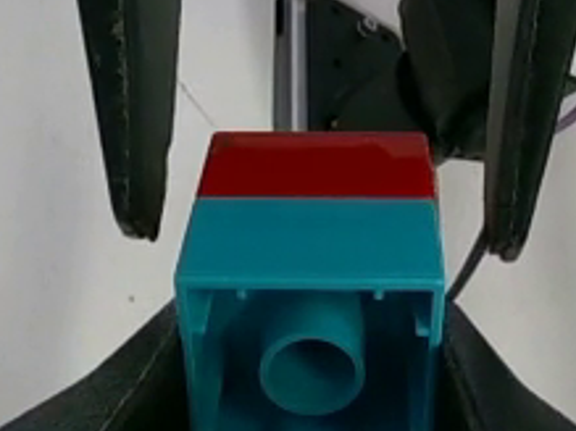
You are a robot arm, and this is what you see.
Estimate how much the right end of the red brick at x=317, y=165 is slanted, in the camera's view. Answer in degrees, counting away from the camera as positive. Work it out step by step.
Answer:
Ends: right x=435, y=165; left x=198, y=164
Axis, left to right (right, down, forward): x=1.00, y=0.00, z=-0.03
Result: 0
